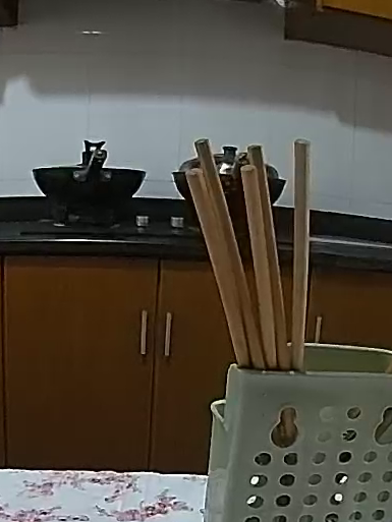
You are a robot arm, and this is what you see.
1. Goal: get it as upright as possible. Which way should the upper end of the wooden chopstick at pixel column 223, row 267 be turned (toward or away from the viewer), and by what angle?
Turn it away from the viewer by 28 degrees.
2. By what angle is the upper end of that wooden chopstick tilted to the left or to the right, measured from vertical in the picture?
Left by 15 degrees.
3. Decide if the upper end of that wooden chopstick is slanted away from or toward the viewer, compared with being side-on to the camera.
Toward.
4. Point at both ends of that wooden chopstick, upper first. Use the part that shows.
column 195, row 168 and column 248, row 367
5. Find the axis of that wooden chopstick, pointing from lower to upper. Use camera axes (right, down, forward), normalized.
x=-0.24, y=-0.83, z=-0.50
